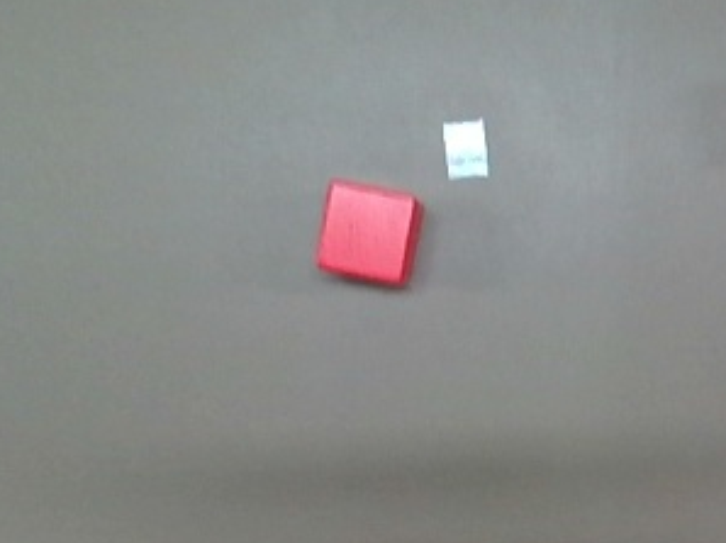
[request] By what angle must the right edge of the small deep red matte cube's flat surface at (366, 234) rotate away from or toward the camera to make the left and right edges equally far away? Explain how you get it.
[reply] Normal (right, down, forward): (-0.15, -0.04, -0.99)
Result: Turn it away from the camera by 8 degrees.
